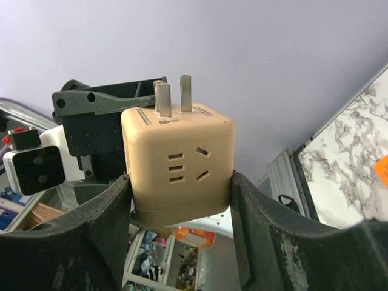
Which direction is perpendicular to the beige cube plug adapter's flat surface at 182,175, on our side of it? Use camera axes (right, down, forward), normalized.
[0.31, 0.35, -0.88]

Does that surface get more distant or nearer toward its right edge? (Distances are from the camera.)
more distant

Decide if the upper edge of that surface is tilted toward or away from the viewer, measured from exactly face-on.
toward

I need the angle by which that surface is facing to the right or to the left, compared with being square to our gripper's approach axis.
21 degrees right

